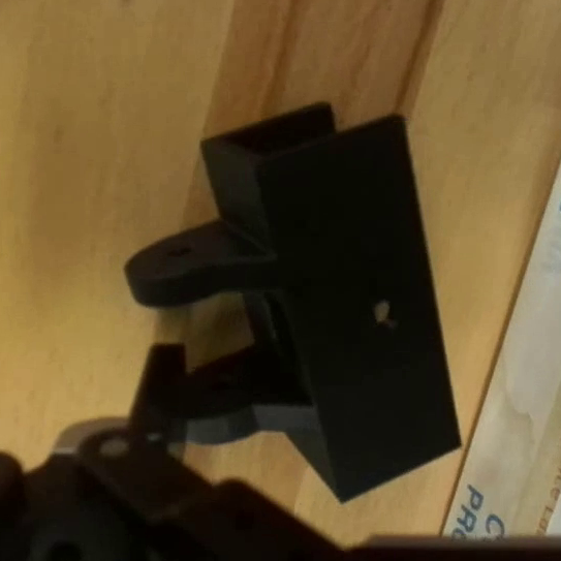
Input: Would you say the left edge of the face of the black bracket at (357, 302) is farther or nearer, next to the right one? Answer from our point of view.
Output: Nearer.
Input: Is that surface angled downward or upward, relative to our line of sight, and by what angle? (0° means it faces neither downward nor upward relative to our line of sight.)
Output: Down by 22 degrees.
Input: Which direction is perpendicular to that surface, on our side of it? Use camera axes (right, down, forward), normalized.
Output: [0.32, 0.31, -0.90]
